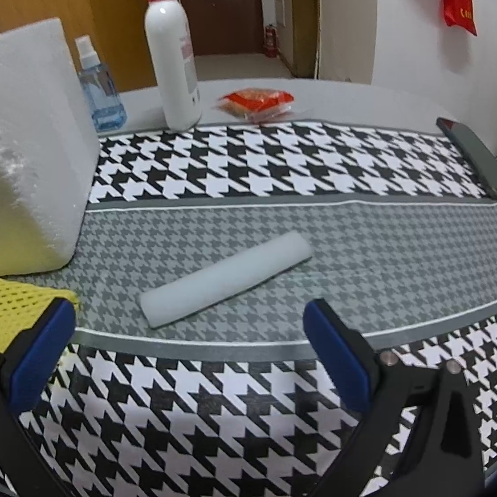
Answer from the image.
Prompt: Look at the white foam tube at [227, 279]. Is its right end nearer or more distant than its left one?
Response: more distant

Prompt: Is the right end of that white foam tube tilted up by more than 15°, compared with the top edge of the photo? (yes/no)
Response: yes

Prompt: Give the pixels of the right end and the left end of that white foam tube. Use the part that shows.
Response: [308, 238] and [144, 315]

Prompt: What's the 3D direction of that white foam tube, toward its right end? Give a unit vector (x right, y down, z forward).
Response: [0.87, -0.40, 0.29]

